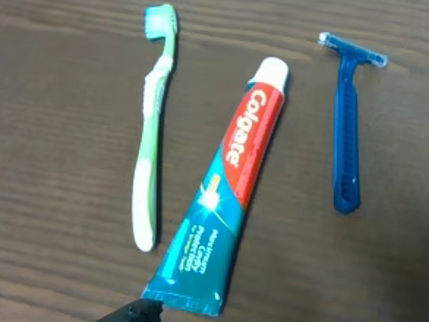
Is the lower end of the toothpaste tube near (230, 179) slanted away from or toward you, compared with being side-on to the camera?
Toward
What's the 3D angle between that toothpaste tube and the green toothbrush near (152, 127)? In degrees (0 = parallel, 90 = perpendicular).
21°
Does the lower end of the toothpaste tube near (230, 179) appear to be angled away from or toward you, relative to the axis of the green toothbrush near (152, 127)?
Away
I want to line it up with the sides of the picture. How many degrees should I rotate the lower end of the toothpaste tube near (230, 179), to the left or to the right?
Turn it right by 22°
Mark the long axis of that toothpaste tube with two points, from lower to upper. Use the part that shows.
(178, 309) and (279, 59)
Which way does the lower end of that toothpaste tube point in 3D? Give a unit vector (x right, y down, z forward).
[-0.35, 0.84, -0.43]
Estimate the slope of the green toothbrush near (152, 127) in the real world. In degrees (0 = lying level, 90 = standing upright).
1°
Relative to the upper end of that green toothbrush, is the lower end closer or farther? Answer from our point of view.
Closer
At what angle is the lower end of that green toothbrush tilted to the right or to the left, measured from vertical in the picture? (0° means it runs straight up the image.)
Left by 8°
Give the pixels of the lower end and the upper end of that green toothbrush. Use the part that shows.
(136, 250) and (168, 4)
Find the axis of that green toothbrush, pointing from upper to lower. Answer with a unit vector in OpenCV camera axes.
[-0.02, 0.80, -0.60]
